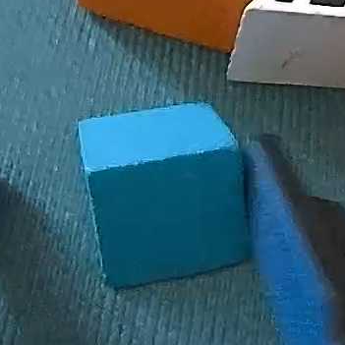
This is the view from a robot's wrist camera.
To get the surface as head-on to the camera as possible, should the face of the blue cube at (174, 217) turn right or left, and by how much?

turn it 12 degrees left

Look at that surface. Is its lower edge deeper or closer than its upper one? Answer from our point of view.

deeper

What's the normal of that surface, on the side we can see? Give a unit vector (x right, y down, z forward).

[0.19, 0.33, -0.92]

